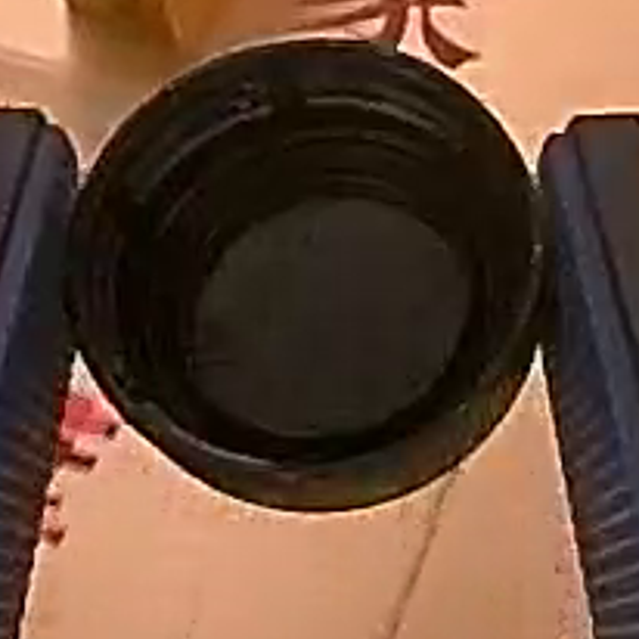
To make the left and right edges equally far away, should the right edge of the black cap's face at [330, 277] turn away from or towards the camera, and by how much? turn it 6 deg away from the camera
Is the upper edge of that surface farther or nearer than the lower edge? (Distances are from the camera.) farther
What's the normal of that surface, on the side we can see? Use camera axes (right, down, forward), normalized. [-0.10, -0.19, -0.98]
